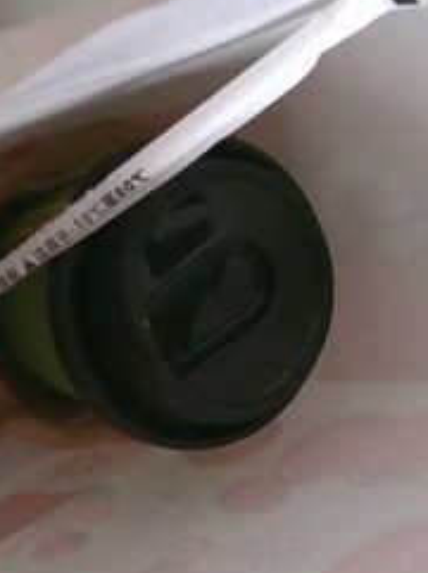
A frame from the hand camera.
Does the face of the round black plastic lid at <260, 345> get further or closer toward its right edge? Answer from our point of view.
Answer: Further
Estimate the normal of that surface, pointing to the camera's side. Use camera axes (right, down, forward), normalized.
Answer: [0.57, -0.02, -0.82]
